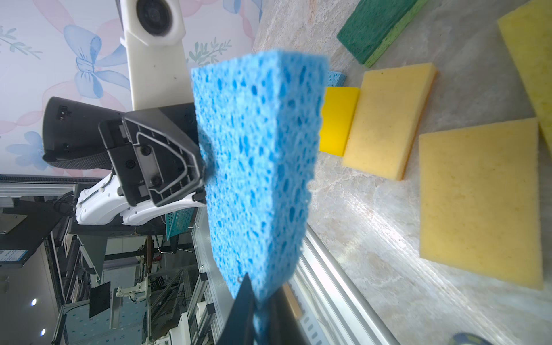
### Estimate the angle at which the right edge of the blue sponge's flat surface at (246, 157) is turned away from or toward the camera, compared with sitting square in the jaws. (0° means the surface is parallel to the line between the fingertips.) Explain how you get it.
Normal (right, down, forward): (-0.77, 0.19, -0.60)
Line between the fingertips: (1.00, 0.00, 0.08)
Result: 55 deg toward the camera.

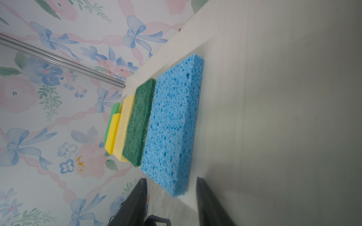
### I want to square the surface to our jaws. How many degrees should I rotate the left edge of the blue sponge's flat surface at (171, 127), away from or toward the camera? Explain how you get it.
Normal (right, down, forward): (-0.76, -0.24, -0.61)
Line between the fingertips: (1.00, 0.00, 0.08)
Result: Turn it 54 deg toward the camera.

